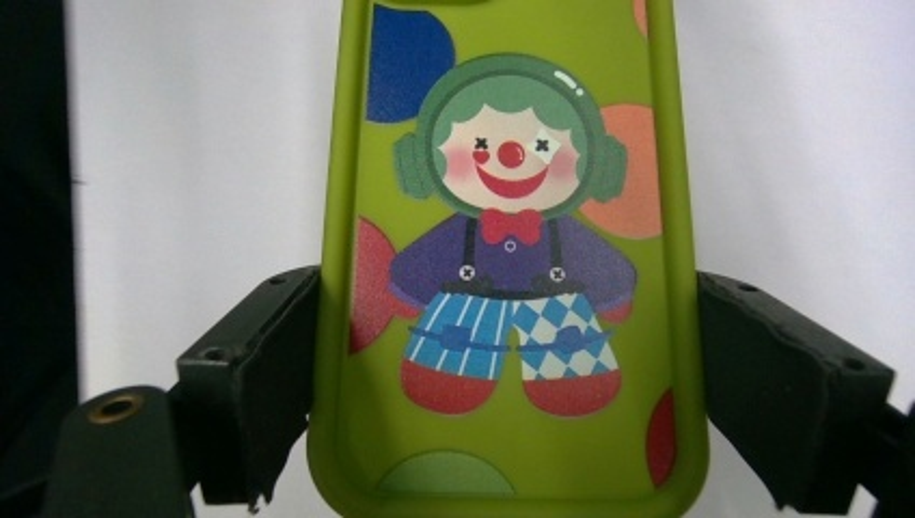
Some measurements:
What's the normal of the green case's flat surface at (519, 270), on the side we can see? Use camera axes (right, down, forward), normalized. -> x=0.00, y=-0.22, z=-0.98
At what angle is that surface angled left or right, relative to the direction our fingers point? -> 1° left
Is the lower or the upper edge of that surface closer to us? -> Lower
